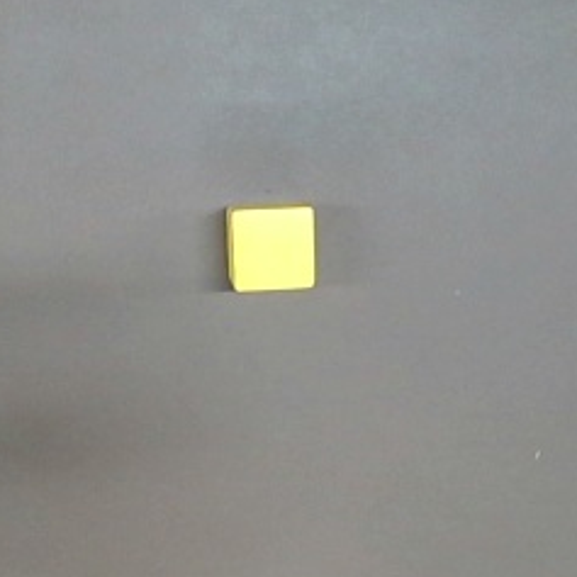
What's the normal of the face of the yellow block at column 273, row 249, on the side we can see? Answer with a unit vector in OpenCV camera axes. (0.11, 0.15, -0.98)
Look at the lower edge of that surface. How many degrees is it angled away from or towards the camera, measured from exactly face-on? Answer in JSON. {"direction": "away", "degrees": 6}
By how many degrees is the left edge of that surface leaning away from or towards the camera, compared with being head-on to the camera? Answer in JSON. {"direction": "towards", "degrees": 5}
